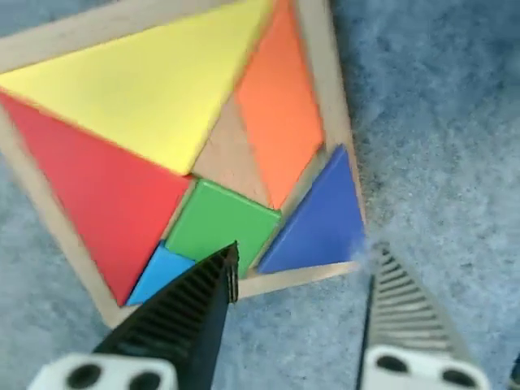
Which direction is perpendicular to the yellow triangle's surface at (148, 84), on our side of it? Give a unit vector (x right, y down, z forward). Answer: (0.04, 0.45, -0.89)
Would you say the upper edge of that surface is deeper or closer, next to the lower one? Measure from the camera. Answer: Closer
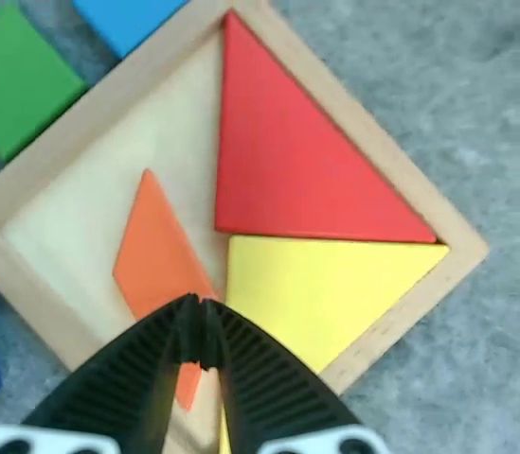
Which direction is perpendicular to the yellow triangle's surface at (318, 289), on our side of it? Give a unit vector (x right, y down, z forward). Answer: (0.10, -0.06, -0.99)
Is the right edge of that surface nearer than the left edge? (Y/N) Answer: N
